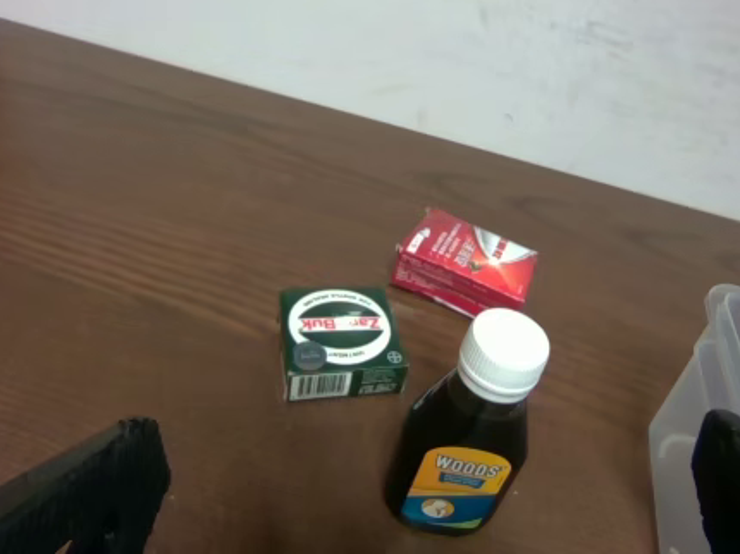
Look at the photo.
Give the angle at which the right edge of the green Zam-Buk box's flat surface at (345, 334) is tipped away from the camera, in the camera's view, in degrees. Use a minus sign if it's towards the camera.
10
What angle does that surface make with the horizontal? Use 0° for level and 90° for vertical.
5°
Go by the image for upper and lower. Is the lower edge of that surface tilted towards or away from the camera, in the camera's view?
Towards
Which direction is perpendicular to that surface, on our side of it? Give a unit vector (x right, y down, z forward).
[0.17, -0.71, -0.68]
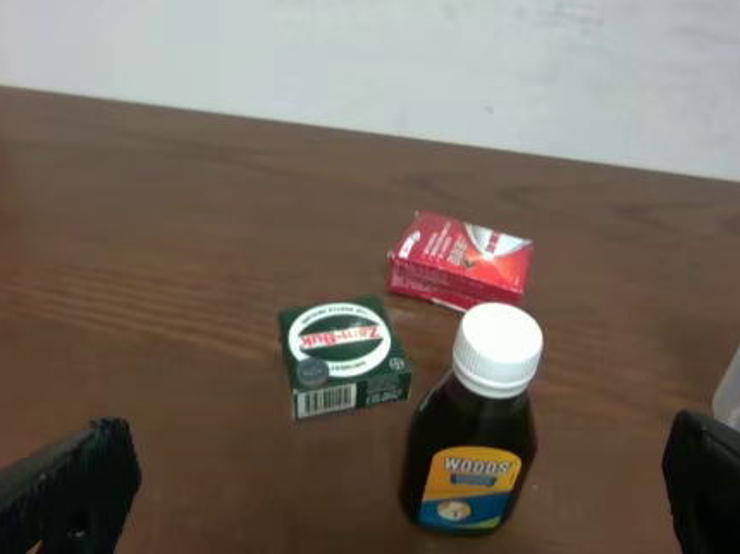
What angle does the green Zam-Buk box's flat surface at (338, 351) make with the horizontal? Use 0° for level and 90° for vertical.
3°
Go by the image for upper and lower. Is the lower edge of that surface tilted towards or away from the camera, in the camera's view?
Towards
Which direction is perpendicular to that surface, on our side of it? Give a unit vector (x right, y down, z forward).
[0.07, -0.76, -0.64]
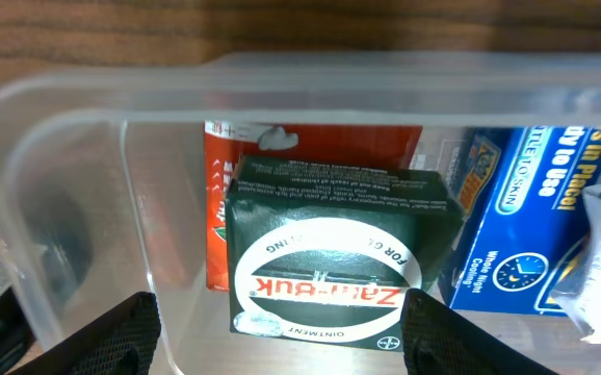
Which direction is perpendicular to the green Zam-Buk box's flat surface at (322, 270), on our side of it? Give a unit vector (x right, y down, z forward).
[0.01, 0.43, -0.90]
